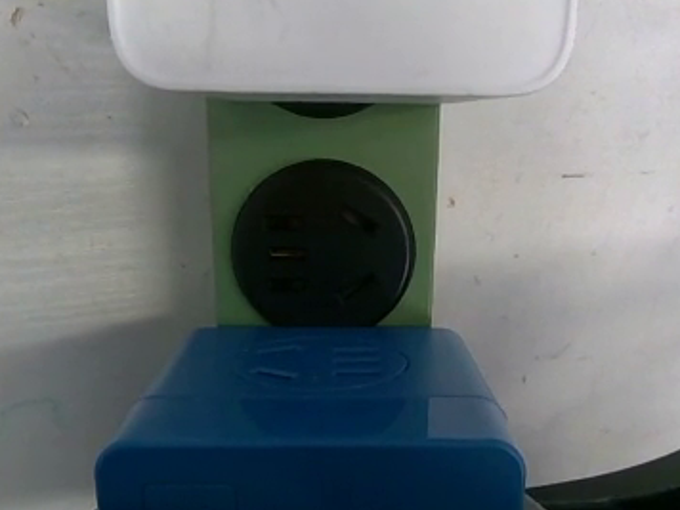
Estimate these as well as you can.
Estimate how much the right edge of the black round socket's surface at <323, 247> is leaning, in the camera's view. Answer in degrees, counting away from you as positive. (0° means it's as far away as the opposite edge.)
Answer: 0
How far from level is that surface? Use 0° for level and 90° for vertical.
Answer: 28 degrees
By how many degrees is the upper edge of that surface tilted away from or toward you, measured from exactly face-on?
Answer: 11 degrees toward
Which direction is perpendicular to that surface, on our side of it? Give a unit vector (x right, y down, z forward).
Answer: x=0.02, y=0.19, z=-0.98
